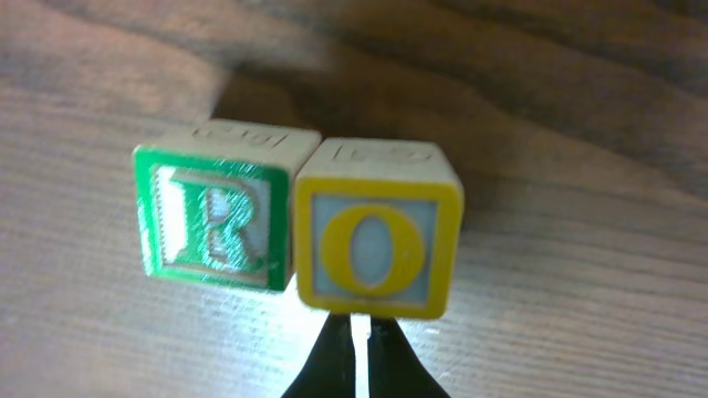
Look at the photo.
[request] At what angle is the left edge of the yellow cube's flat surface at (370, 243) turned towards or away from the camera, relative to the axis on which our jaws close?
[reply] 5 degrees away from the camera
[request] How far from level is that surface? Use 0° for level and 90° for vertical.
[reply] 2 degrees
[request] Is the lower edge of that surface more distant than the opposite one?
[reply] Yes
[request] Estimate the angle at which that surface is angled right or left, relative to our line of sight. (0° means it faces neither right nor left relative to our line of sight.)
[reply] 3 degrees left
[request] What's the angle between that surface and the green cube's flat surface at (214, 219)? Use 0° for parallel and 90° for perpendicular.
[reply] 2 degrees
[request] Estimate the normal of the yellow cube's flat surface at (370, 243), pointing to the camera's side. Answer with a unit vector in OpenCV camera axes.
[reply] (-0.08, 0.33, -0.94)
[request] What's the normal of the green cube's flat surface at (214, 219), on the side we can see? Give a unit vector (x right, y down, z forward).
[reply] (-0.07, 0.37, -0.93)
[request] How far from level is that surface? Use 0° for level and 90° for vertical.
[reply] 1 degree
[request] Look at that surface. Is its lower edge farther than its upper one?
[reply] Yes
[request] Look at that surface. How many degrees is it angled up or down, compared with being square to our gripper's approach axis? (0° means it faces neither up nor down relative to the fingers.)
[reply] 3 degrees up
